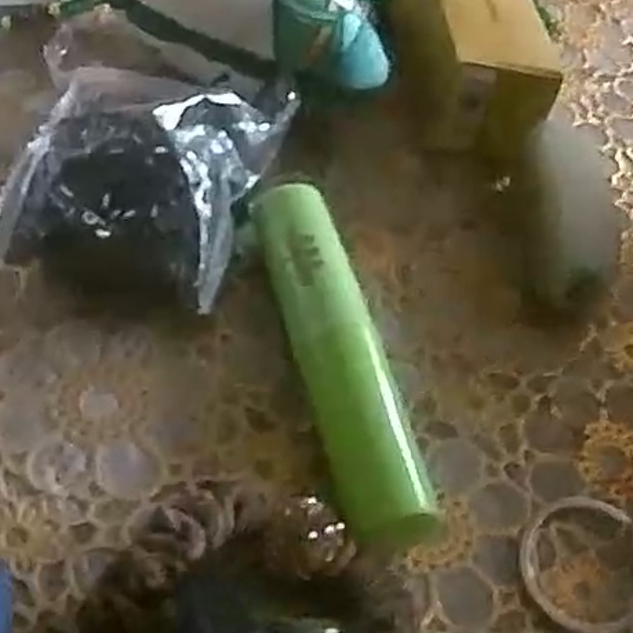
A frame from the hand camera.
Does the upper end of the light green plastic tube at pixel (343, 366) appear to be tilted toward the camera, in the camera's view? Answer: No.
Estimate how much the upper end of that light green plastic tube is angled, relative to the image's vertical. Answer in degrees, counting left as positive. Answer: 19
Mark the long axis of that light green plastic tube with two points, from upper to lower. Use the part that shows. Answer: (276, 182) and (404, 553)
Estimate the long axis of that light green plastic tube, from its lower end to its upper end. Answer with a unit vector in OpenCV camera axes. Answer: x=-0.28, y=-0.78, z=0.56
